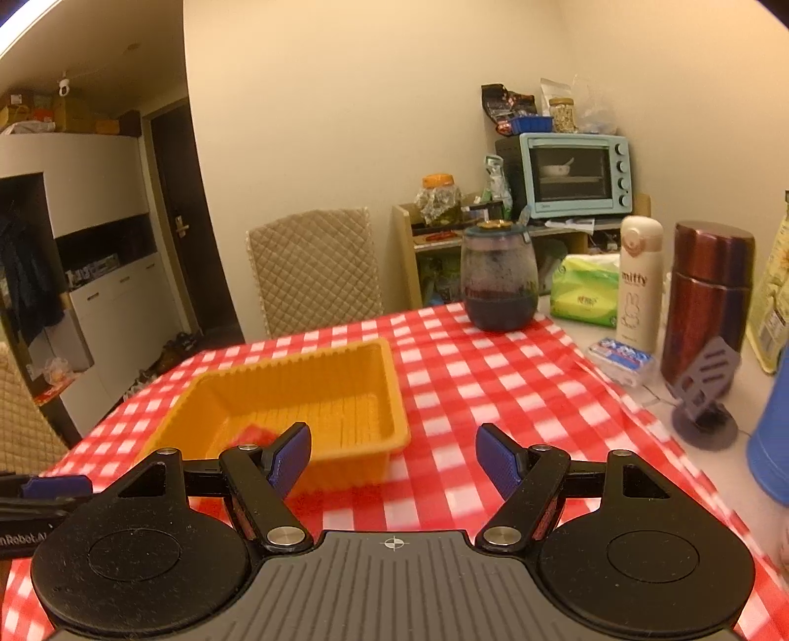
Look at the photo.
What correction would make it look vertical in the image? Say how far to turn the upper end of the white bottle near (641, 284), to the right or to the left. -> Turn it 3° left
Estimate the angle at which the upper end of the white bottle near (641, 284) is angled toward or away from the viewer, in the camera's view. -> 18° toward
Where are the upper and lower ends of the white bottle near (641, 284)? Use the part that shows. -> (641, 216) and (635, 351)
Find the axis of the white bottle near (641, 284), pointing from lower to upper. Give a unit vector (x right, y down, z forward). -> [-0.18, -0.92, -0.36]
